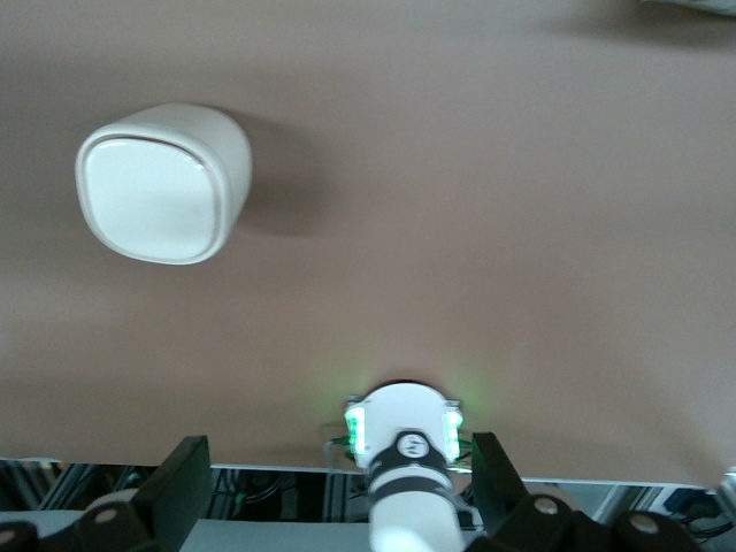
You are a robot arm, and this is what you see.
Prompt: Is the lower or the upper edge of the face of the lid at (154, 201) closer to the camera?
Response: Upper.

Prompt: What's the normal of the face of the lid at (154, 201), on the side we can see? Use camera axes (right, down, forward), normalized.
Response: x=-0.01, y=0.52, z=-0.85

